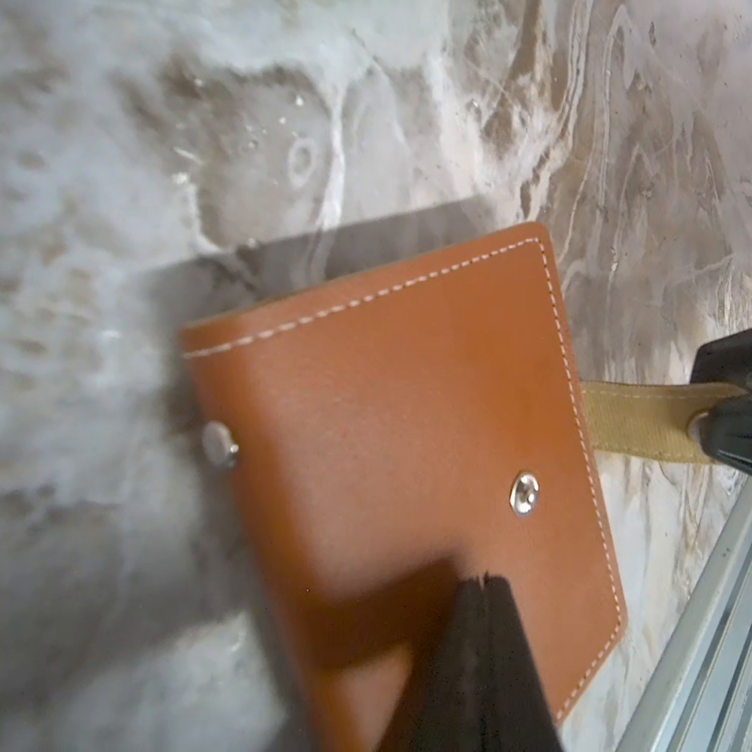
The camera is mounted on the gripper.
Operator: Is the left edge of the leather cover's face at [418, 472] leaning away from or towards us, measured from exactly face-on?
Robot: Towards us.
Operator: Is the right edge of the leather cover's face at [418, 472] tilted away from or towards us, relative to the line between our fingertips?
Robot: Away from us.
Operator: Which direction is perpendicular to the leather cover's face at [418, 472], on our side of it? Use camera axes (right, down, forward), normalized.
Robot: [0.54, 0.04, -0.84]
